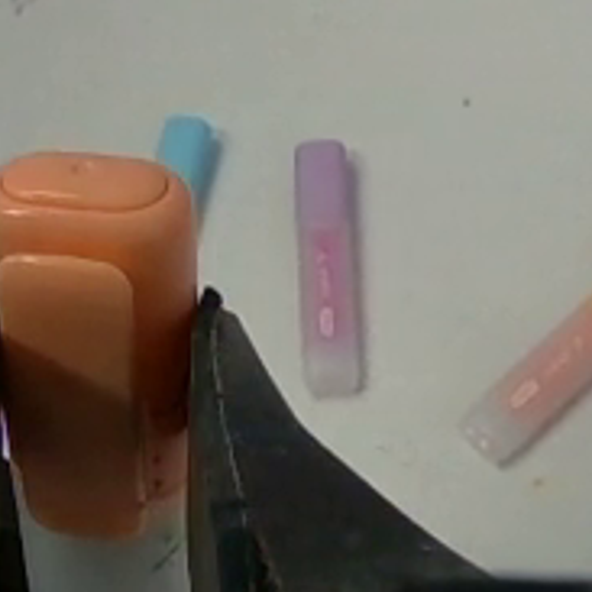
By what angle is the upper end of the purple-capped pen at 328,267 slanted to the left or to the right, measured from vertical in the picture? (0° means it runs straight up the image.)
3° to the left
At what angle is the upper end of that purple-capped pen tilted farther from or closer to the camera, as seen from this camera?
23° farther from the camera
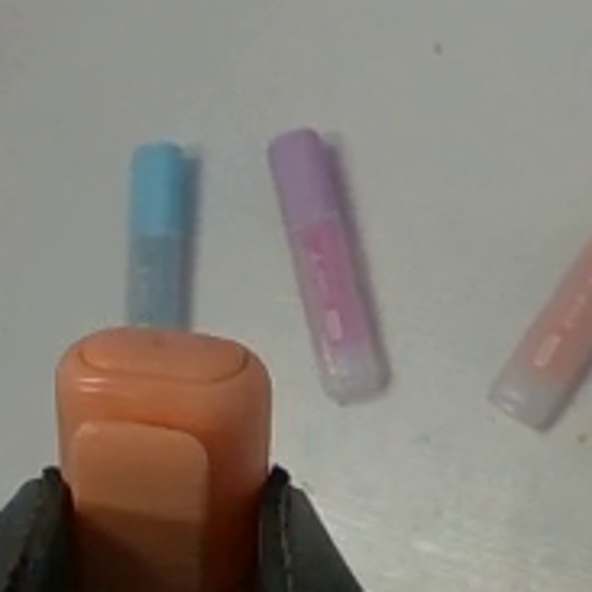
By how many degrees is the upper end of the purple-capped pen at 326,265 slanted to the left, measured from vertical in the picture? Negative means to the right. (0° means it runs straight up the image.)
14
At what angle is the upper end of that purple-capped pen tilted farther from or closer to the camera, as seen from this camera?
22° farther from the camera
